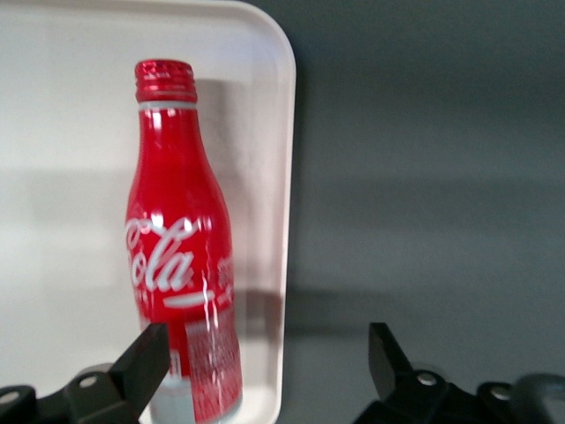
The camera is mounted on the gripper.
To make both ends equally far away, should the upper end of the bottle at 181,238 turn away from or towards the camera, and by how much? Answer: Turn it away from the camera by 8 degrees
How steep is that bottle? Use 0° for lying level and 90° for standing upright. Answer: 6 degrees
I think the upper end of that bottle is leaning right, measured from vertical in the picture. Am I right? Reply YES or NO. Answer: NO
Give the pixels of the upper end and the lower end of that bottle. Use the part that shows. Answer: 155,59 and 211,422
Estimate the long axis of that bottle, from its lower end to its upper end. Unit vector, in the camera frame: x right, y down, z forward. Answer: [-0.13, -0.99, -0.07]
